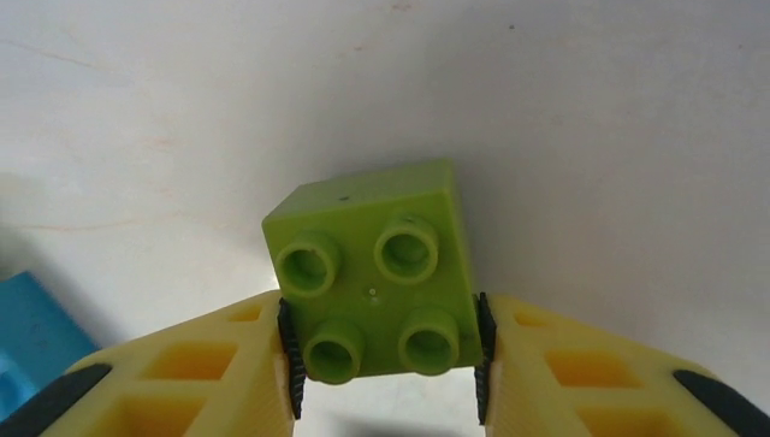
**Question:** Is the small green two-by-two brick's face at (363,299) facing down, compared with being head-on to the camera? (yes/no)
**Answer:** yes

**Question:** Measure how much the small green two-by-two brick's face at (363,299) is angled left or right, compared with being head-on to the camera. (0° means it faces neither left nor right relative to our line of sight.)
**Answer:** left by 13°

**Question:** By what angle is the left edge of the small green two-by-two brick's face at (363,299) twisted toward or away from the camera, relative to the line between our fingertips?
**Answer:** away by 9°

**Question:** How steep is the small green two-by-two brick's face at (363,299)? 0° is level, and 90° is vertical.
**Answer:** 3°

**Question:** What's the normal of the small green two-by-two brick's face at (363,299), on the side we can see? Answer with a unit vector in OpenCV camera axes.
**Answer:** (-0.17, 0.28, -0.95)

